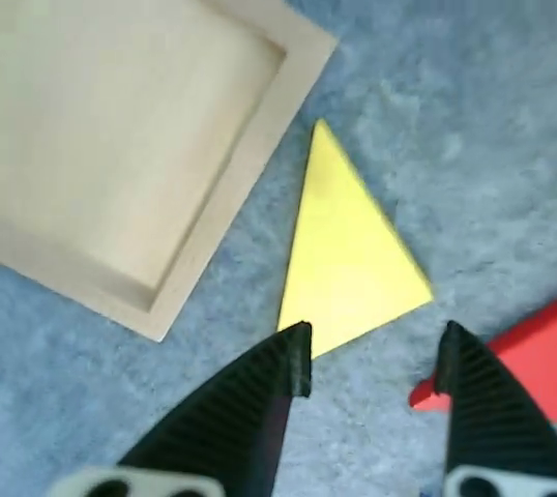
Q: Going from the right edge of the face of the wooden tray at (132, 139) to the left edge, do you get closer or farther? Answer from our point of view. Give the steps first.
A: Normal (right, down, forward): [-0.17, 0.41, -0.89]
Result: Farther
